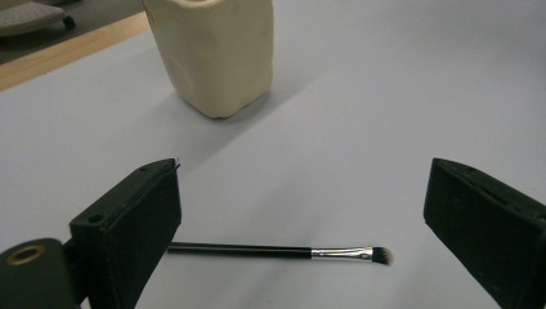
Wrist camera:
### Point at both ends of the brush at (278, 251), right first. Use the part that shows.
(390, 255) and (168, 247)

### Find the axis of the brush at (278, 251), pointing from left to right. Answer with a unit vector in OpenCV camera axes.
[1.00, 0.03, -0.03]

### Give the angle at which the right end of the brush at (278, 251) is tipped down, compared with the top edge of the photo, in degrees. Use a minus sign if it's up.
2

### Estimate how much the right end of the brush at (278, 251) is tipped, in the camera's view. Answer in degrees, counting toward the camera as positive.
0

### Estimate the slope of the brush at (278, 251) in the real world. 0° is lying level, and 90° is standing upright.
0°

